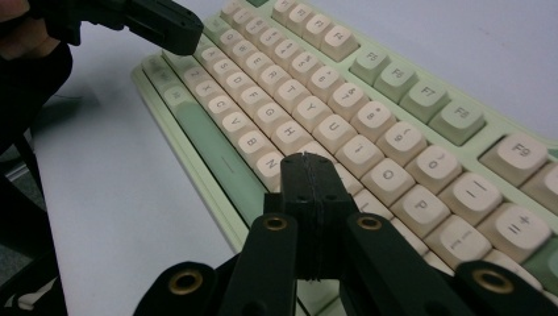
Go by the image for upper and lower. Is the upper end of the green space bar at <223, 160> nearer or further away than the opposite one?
further away
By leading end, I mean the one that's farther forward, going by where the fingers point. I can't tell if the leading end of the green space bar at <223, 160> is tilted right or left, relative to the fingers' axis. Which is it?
left
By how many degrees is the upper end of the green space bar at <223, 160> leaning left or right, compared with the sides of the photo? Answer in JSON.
{"direction": "left", "degrees": 37}
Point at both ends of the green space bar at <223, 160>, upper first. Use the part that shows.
<181, 104> and <264, 214>
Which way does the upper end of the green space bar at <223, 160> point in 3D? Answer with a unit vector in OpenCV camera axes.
(-0.58, -0.63, 0.51)
